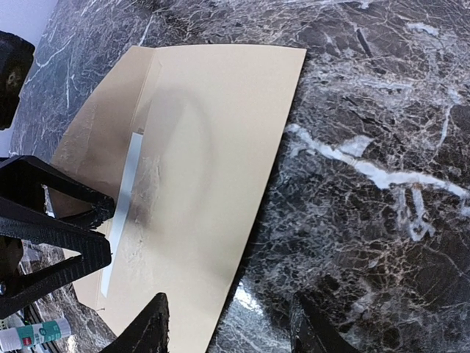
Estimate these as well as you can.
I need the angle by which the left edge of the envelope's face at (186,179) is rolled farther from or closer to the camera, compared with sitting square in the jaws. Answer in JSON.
{"direction": "farther", "degrees": 28}
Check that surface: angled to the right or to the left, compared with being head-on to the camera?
left
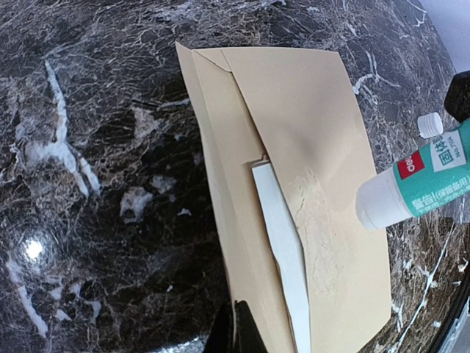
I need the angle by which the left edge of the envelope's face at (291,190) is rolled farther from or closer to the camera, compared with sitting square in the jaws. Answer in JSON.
{"direction": "closer", "degrees": 24}
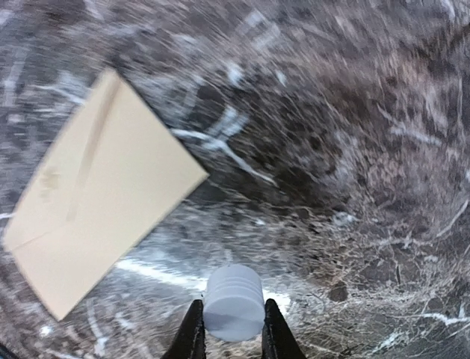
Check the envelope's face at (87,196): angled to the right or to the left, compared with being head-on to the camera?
left
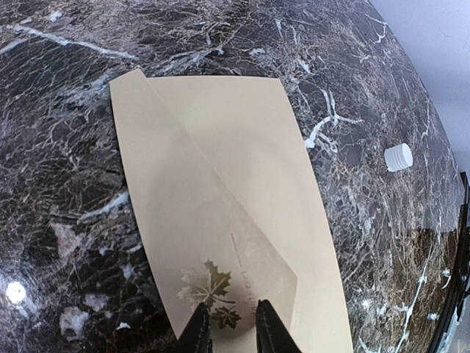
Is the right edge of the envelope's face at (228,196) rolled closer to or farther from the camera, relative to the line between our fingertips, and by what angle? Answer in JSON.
{"direction": "farther", "degrees": 28}
